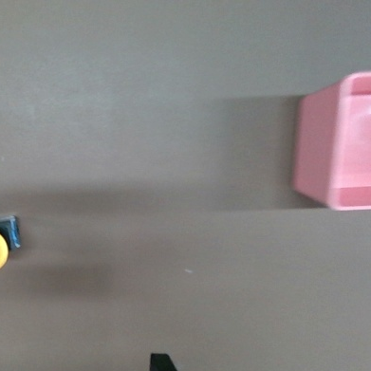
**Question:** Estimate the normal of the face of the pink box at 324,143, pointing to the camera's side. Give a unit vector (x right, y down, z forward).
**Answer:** x=-0.98, y=0.03, z=-0.18

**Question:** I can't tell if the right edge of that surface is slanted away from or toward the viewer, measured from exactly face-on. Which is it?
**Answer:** toward

